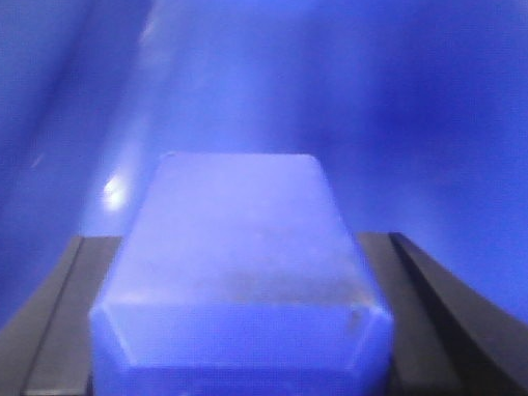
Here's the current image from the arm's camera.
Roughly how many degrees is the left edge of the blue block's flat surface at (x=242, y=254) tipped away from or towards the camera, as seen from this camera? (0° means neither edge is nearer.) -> towards by 1 degree
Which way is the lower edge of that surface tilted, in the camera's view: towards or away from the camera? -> towards
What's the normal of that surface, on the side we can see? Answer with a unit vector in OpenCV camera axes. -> [0.02, -0.88, -0.47]
